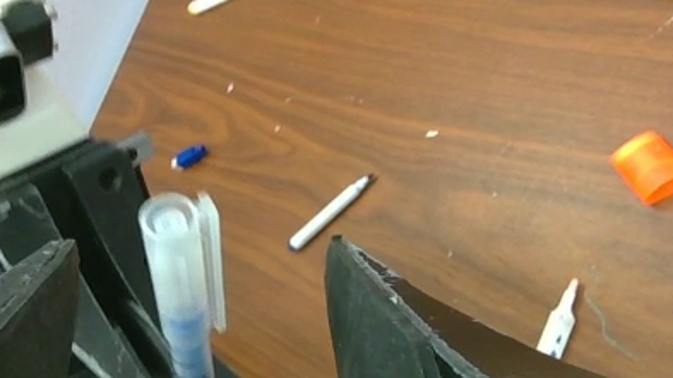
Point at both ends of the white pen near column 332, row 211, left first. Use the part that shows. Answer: column 291, row 248 and column 372, row 173
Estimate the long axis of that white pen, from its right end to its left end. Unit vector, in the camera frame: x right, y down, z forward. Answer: x=-0.70, y=0.67, z=0.26
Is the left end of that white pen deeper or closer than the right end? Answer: Deeper.
